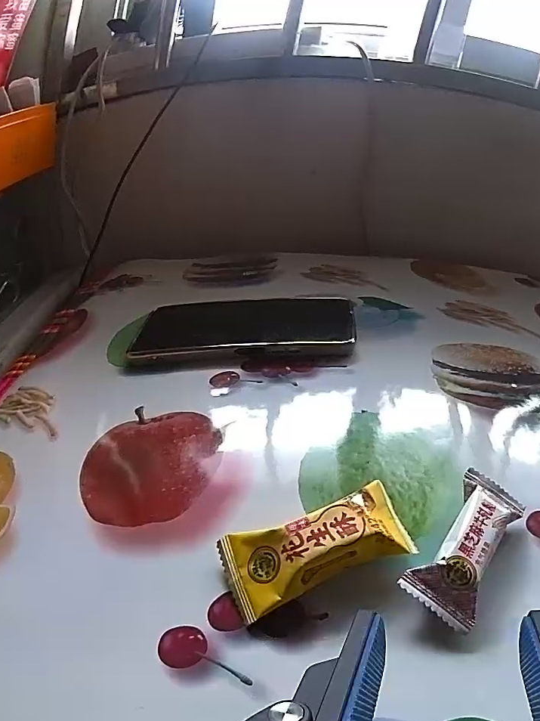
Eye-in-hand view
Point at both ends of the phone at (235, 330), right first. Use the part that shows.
(357, 326) and (115, 343)
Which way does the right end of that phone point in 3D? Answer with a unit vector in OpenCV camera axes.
(1.00, -0.03, -0.08)
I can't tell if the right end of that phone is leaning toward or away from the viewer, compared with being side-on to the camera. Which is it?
Toward the viewer.
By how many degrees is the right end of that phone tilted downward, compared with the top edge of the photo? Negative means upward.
-4
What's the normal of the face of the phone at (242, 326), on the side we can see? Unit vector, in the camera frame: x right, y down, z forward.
(-0.07, -0.83, -0.55)
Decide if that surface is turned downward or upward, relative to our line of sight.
Upward.
